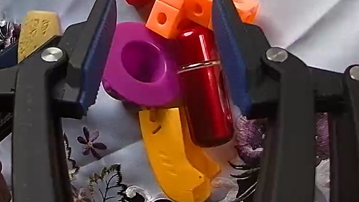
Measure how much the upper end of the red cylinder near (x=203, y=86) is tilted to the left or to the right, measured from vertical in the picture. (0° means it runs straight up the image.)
to the left by 10°
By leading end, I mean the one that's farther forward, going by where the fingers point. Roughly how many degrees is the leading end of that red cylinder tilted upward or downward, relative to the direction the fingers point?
upward by 40°
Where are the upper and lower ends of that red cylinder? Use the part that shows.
(x=192, y=24) and (x=213, y=146)
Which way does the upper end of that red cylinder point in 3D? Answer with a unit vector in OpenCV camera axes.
[-0.15, -0.99, -0.02]
